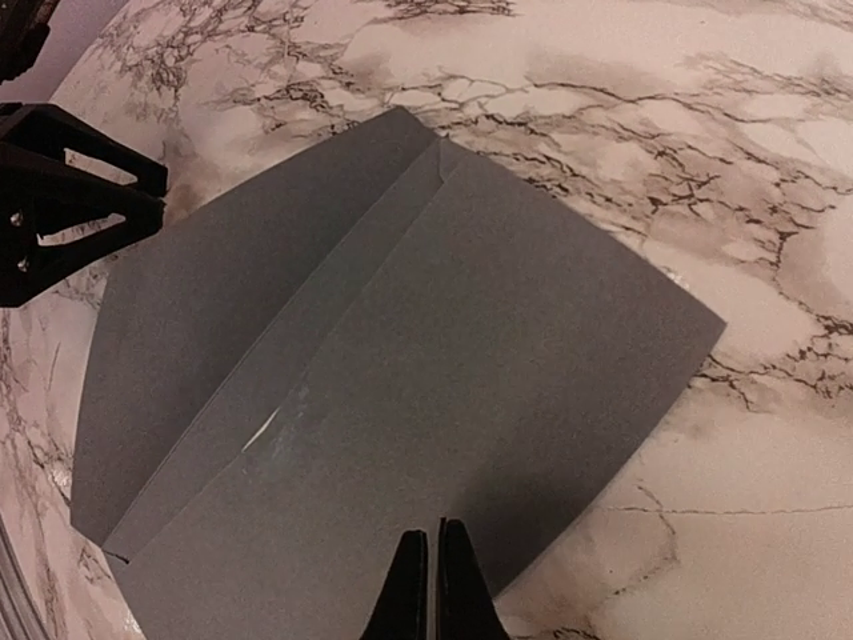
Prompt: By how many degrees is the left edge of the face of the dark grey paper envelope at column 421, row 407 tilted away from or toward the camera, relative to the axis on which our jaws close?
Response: Away from the camera by 18°.

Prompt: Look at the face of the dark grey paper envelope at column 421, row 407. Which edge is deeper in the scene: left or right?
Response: The left edge.

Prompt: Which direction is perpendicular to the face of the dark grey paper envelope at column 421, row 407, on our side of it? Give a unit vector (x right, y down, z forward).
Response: (-0.30, -0.29, -0.91)

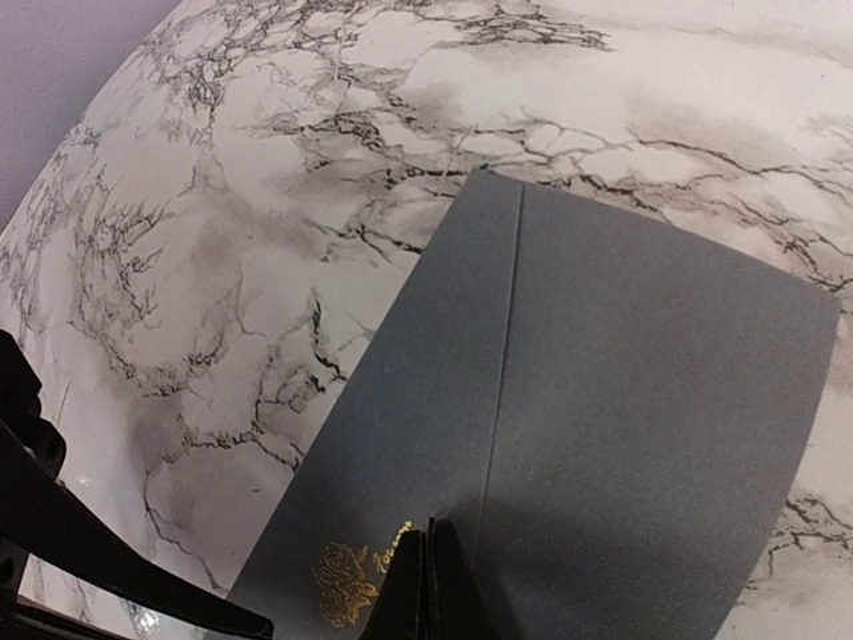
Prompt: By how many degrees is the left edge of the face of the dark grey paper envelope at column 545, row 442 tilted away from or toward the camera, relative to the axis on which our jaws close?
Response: Away from the camera by 23°.

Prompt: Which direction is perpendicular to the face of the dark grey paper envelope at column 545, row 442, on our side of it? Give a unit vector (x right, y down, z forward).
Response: (-0.37, -0.36, -0.85)

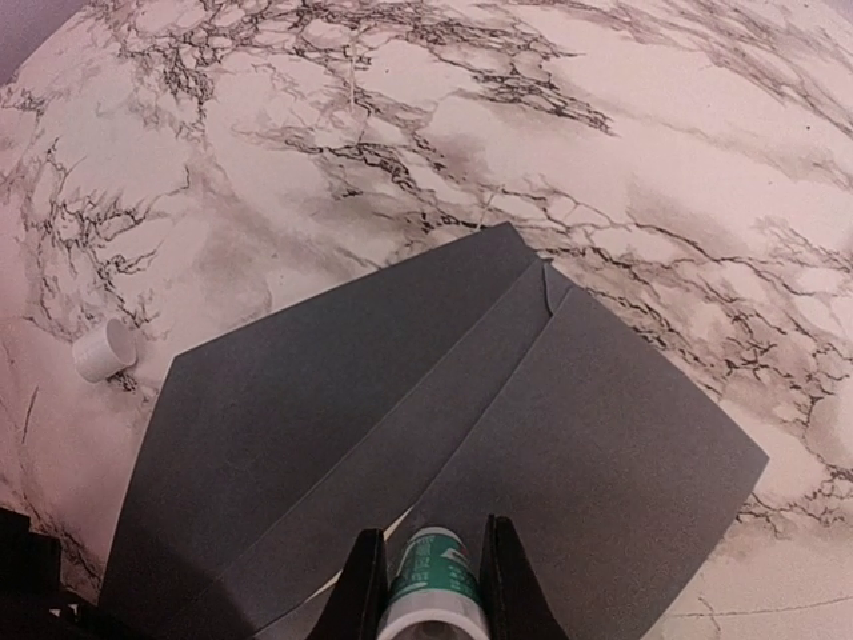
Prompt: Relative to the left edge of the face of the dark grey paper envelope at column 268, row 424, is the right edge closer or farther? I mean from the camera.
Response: Closer.

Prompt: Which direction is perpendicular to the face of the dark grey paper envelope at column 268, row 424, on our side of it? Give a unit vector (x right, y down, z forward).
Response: (-0.11, -0.36, -0.93)

